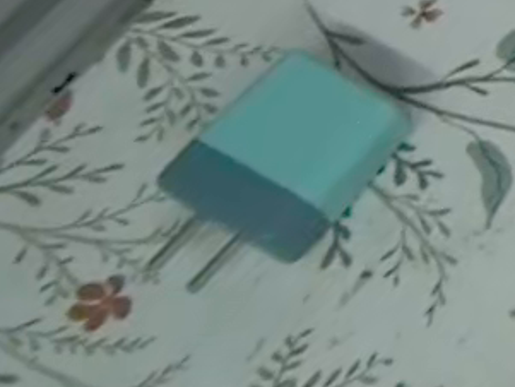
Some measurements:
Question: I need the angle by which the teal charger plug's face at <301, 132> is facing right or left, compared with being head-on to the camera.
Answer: left by 5°

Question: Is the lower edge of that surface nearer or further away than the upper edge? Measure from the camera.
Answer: nearer

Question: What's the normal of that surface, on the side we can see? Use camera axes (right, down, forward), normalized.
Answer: [-0.10, -0.30, -0.95]

